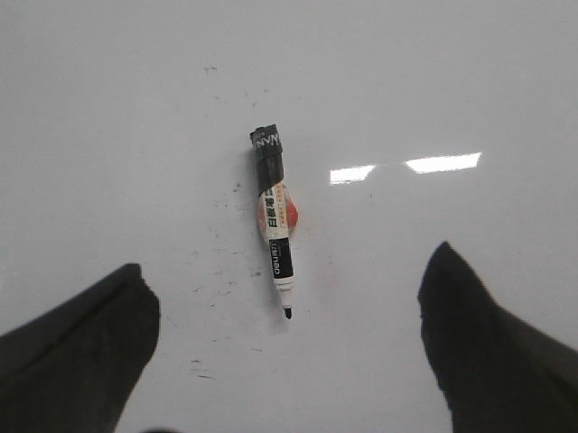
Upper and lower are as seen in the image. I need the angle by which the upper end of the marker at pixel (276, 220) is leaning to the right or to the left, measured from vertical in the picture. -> 7° left
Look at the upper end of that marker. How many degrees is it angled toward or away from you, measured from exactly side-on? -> 1° toward
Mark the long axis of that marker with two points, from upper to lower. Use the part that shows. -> (263, 125) and (288, 318)
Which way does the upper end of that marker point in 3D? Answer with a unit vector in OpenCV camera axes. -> [-0.13, -0.99, -0.01]
